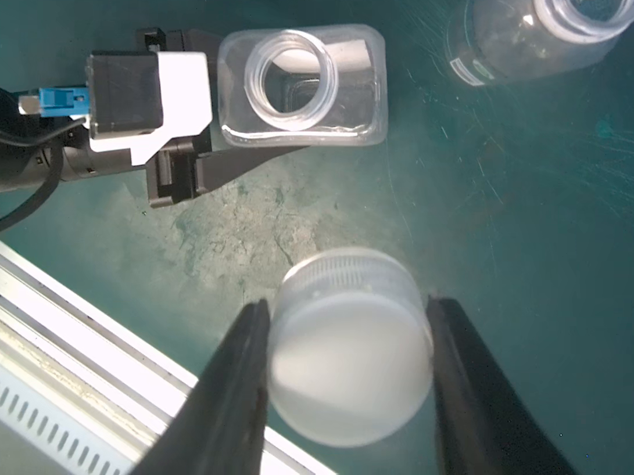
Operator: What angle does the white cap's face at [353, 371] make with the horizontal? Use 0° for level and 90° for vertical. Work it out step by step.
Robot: Normal (right, down, forward): [-0.03, 0.43, -0.90]
Up: [-0.13, 0.28, -0.95]
Result: 11 degrees
